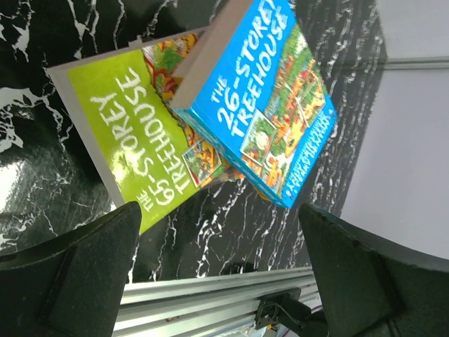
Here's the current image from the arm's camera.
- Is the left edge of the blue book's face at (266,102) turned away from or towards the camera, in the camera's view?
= Towards.
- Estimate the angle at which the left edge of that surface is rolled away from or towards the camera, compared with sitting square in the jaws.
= Towards by 47°.
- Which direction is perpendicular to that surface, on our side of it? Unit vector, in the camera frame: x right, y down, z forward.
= [0.73, 0.24, -0.64]
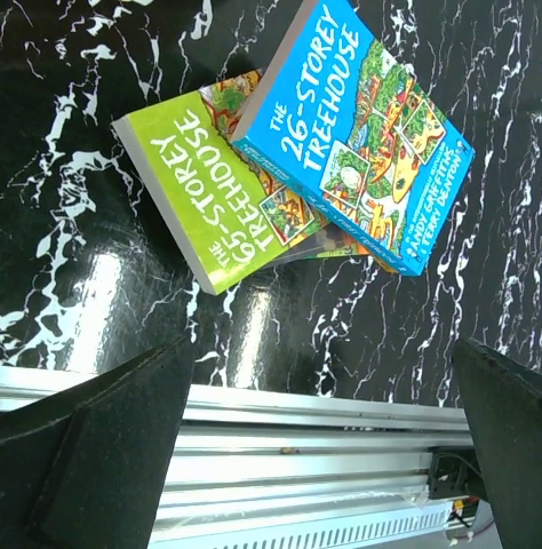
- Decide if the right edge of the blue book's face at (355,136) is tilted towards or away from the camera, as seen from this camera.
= Away.
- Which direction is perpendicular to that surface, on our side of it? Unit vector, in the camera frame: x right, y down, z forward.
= [0.51, 0.11, -0.85]
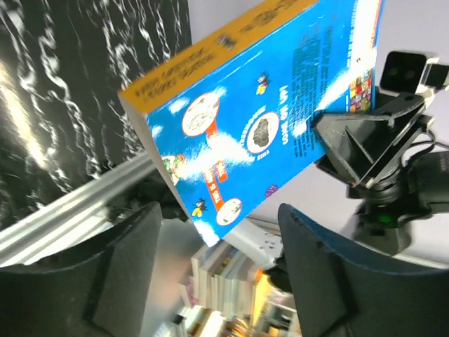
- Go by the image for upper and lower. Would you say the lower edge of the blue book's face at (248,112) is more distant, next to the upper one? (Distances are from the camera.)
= Yes.
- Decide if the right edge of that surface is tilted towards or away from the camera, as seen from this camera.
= Away.
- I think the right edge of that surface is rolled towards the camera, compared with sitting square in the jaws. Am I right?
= No.
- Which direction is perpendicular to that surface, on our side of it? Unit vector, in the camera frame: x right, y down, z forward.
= [0.57, 0.51, -0.65]
